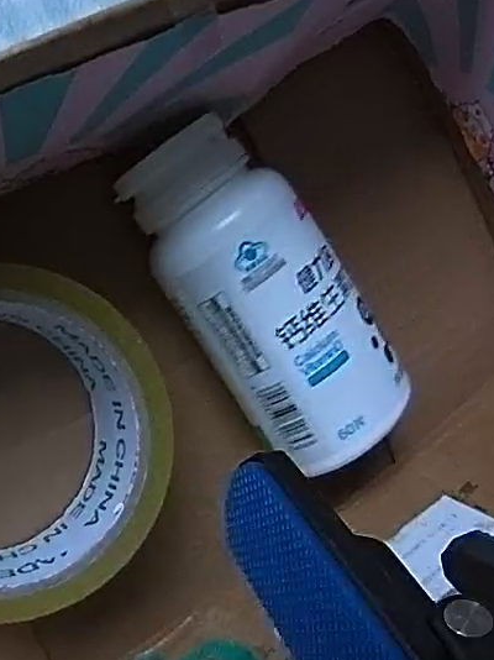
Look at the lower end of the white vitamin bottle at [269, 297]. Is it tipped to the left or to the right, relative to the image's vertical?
right
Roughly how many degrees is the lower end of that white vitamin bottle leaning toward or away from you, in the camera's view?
away by 8°
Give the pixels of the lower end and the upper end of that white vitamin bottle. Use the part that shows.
[369, 454] and [159, 145]
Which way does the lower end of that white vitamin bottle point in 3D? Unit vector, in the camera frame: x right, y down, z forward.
[0.57, 0.81, 0.14]
